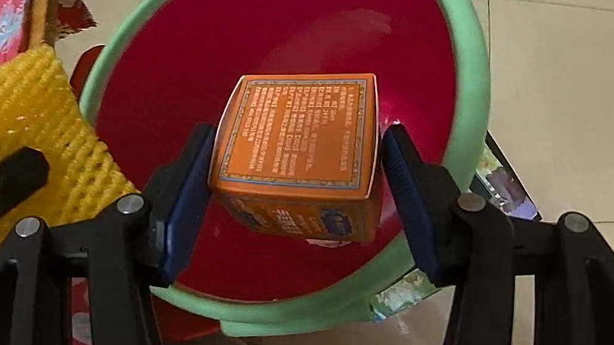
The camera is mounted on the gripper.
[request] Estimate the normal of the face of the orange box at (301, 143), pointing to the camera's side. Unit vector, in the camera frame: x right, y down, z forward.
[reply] (-0.20, -0.37, -0.91)
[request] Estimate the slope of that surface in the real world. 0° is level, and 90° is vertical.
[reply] 10°.
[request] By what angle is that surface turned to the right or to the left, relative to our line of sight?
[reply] 13° to the left.
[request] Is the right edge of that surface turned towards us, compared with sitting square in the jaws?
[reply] Yes.
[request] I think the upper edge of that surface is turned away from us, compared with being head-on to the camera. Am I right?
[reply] Yes.
